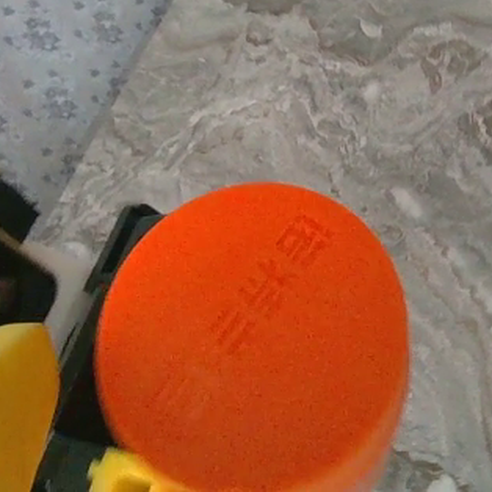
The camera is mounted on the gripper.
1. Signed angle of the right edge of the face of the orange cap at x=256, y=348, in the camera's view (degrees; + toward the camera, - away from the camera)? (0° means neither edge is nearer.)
9
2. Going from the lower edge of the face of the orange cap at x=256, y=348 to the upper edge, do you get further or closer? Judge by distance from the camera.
Further.
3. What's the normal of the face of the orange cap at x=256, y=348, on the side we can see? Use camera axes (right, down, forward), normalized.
x=-0.16, y=-0.39, z=-0.91
